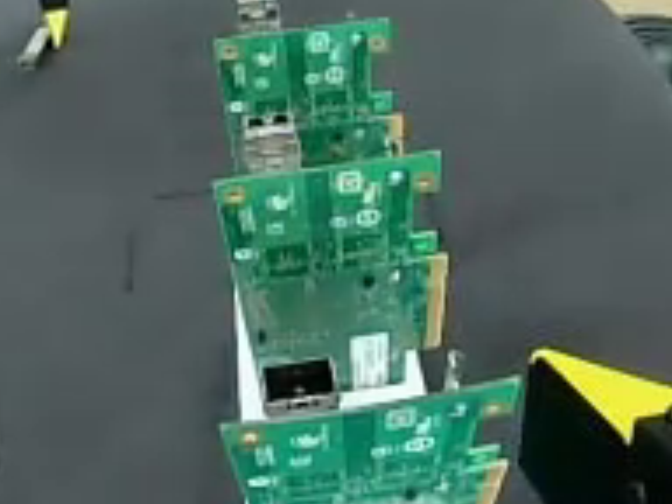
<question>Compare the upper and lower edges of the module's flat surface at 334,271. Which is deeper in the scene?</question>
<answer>Lower</answer>
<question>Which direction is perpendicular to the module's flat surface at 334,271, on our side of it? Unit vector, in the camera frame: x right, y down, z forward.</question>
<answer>[0.13, 0.73, -0.67]</answer>
